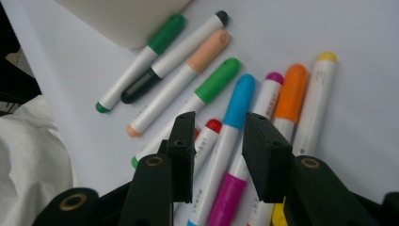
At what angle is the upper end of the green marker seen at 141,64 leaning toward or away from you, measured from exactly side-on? toward by 6 deg
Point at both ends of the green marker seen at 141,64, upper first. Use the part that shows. 183,16 and 98,111
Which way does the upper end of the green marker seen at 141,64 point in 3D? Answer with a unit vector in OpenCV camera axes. (0.68, -0.72, -0.08)
